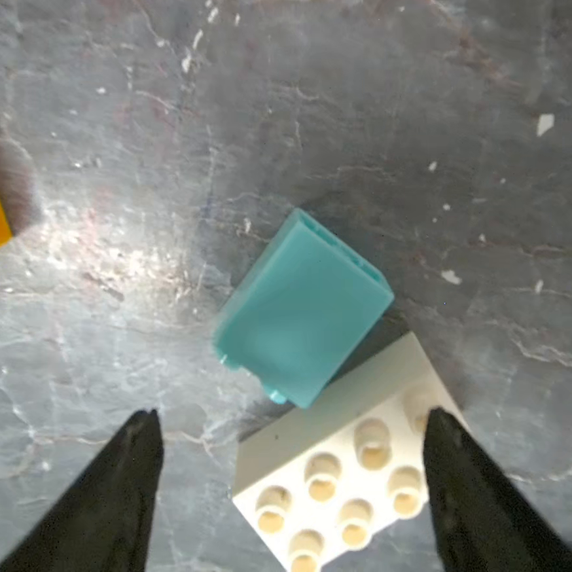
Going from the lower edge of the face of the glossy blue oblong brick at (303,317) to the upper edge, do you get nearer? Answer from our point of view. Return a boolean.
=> true
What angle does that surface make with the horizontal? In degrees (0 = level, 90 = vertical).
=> 2°
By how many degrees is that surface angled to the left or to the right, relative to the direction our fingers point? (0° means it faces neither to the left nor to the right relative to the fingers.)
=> 1° right
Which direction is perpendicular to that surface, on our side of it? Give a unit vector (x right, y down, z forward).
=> x=-0.01, y=0.39, z=-0.92
